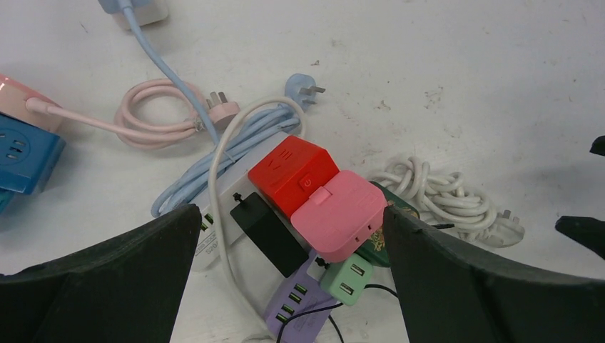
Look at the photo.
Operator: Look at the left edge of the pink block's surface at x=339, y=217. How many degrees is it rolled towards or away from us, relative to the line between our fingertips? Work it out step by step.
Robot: Normal (right, down, forward): [-0.35, -0.63, -0.69]
Line between the fingertips: [1.00, 0.01, -0.01]
Result: 20° away
